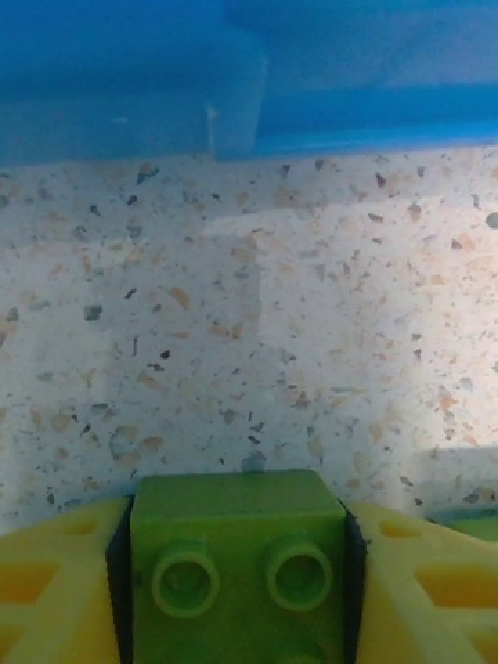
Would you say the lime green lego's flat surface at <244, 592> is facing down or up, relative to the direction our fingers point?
Up
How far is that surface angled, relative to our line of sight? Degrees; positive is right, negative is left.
6
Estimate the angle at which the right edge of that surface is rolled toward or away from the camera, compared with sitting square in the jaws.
5° away from the camera
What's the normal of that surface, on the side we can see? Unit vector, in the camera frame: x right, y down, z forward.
(0.10, 0.01, -0.99)
